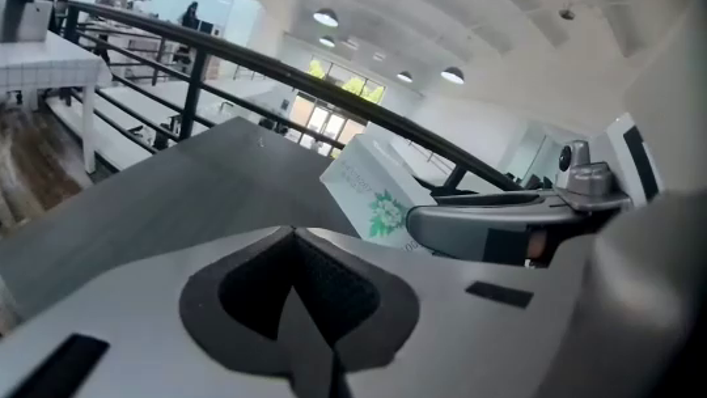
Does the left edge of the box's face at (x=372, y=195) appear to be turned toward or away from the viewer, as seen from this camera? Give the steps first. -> Normal (right, down, forward): [-0.58, 0.20, -0.79]
Result: away
